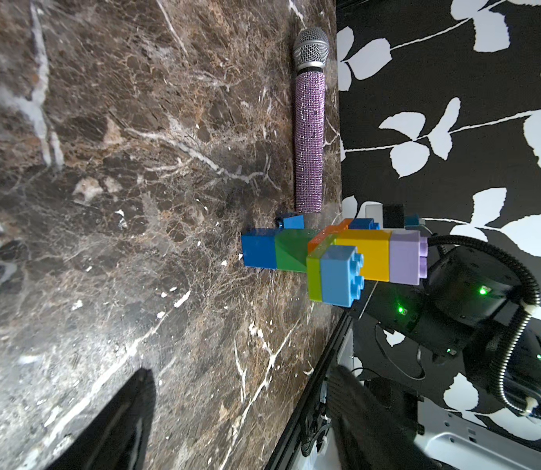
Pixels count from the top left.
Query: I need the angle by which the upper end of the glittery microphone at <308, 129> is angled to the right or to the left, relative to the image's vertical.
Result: 1° right.
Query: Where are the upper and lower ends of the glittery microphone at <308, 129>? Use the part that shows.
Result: <310, 27> and <307, 212>
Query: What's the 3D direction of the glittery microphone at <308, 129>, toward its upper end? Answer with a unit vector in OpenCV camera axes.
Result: (0.00, -0.99, -0.14)
